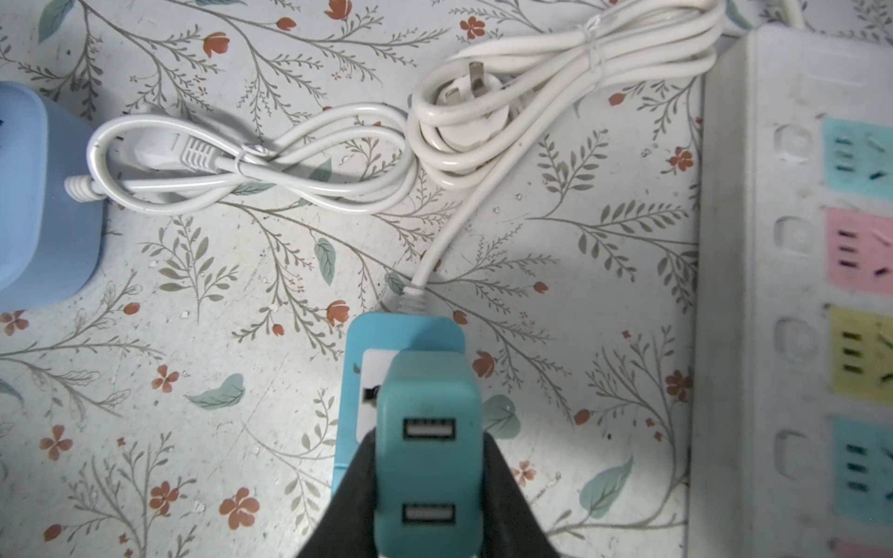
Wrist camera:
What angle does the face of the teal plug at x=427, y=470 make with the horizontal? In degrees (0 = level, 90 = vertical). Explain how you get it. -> Normal (right, down, forward): [0.06, -0.04, -1.00]
Up: [0.06, -0.15, -0.99]
Result: 6°.
